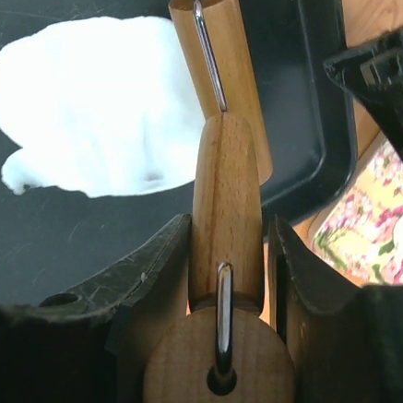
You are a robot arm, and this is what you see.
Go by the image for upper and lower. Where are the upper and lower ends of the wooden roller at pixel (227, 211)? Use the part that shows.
(231, 112) and (223, 314)
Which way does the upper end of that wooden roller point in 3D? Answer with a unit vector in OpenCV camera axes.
[0.07, -0.75, 0.65]
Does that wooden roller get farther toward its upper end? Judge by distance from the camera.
Yes.
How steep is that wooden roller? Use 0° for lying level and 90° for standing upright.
60 deg.
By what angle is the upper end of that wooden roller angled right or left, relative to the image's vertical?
Right by 2 deg.
